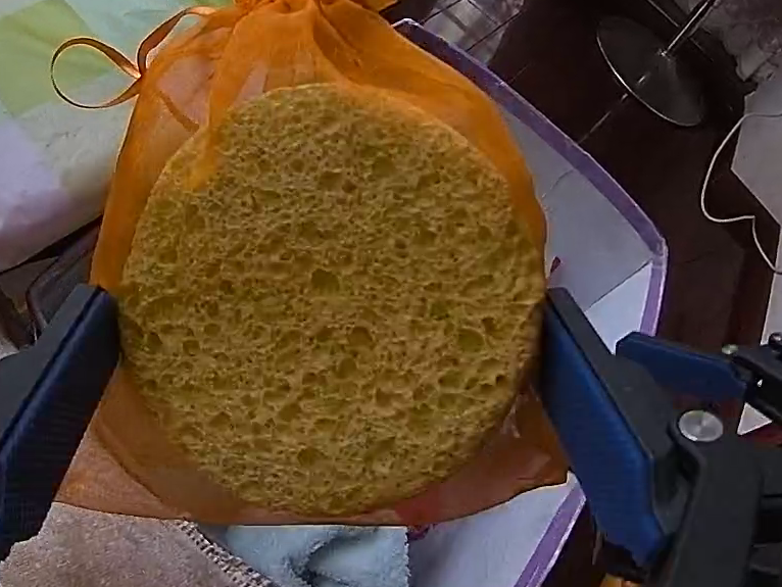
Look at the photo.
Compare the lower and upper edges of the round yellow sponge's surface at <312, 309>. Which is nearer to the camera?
the upper edge
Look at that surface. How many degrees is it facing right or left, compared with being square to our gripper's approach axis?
left by 4 deg
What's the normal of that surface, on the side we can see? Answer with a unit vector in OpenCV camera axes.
x=0.07, y=0.17, z=-0.98
